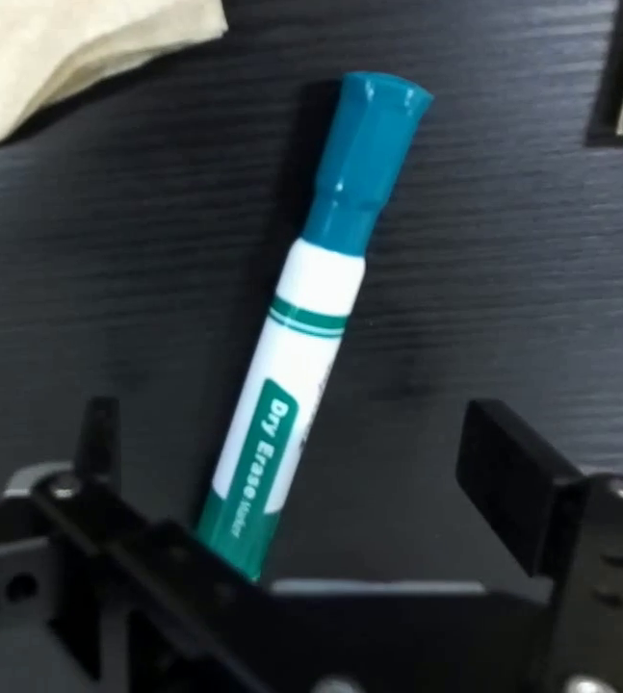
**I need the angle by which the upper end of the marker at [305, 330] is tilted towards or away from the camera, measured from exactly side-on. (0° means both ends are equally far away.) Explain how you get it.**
Ends: upper [396, 76]; lower [221, 568]
Axis, lower to upper (right, down, forward): [0.32, -0.91, -0.26]
Result: 16° towards the camera.

